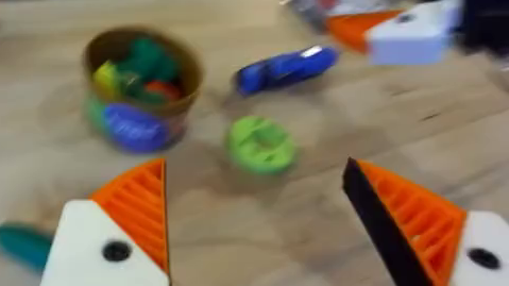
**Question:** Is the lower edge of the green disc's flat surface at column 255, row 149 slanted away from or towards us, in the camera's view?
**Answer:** towards

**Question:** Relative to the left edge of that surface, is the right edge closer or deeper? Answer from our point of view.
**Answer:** deeper

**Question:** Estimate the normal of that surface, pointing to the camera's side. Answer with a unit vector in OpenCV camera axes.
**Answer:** [0.34, -0.63, -0.70]

